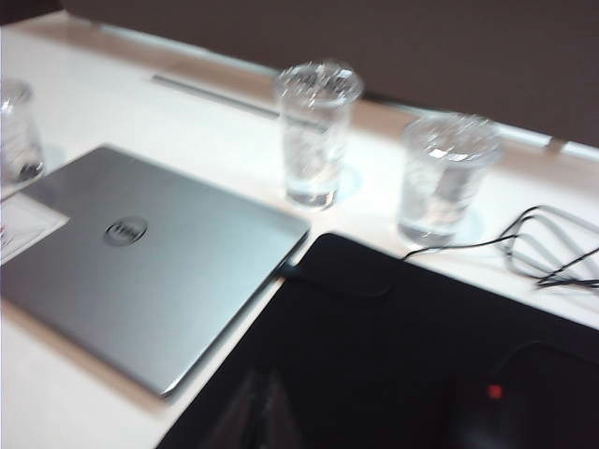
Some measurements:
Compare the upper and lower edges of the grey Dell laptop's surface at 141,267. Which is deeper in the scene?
upper
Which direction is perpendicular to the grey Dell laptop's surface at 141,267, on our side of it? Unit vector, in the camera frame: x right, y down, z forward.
[0.03, -0.74, -0.67]
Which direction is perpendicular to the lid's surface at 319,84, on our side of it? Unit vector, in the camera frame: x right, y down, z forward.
[-0.02, -0.67, -0.74]
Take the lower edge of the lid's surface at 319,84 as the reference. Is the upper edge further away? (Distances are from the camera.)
yes
